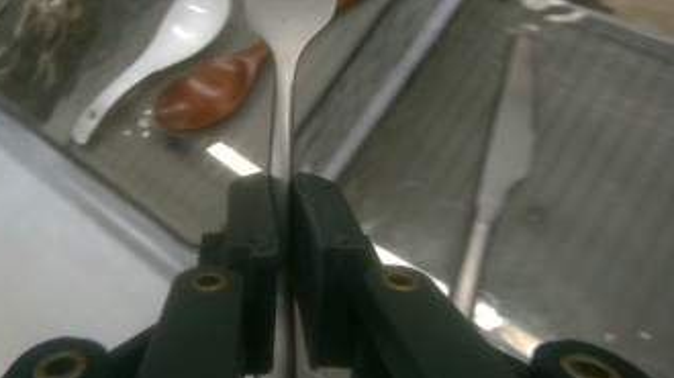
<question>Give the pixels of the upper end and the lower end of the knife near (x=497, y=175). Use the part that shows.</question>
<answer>(x=536, y=26) and (x=460, y=314)</answer>
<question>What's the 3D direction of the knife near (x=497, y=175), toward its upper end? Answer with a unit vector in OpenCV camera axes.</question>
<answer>x=0.33, y=-0.88, z=0.34</answer>
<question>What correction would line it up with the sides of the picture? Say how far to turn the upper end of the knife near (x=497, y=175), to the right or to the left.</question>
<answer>turn it to the left by 15 deg</answer>
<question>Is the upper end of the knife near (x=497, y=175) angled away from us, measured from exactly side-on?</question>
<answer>yes</answer>
